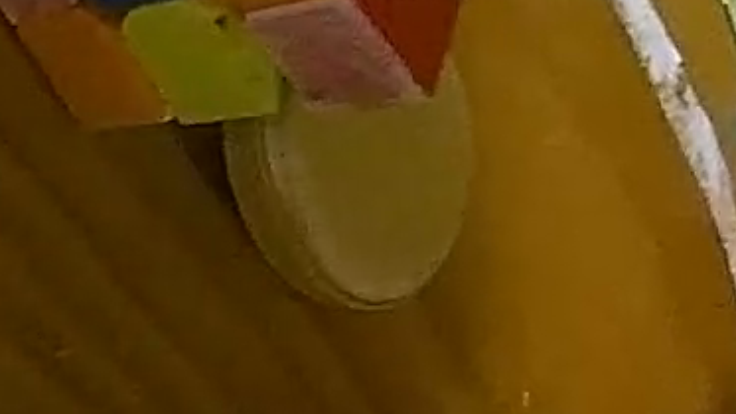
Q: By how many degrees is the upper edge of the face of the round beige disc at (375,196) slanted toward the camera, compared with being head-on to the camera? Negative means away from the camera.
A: 4
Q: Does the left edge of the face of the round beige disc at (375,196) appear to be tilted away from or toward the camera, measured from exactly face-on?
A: Toward.
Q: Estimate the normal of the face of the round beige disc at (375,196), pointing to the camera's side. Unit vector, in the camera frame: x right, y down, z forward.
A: [0.74, 0.05, -0.67]
